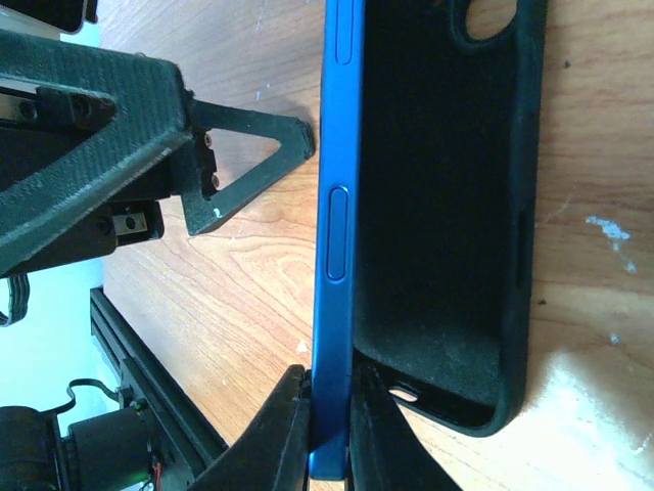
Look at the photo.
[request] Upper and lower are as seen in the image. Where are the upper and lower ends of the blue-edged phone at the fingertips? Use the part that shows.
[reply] (344,0) and (329,479)
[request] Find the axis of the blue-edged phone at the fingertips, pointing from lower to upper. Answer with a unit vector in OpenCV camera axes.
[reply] x=0.03, y=-1.00, z=0.05
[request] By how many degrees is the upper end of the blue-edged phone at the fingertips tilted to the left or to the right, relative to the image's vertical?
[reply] 2° right
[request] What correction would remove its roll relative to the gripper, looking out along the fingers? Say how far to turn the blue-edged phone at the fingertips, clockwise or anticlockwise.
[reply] Turn it 3° anticlockwise
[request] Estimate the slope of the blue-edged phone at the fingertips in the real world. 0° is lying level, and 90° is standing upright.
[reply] 7°
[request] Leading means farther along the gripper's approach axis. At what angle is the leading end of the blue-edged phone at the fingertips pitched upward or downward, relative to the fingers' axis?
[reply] 59° up
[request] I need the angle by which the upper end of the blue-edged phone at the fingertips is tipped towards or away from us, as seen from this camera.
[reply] 5° away
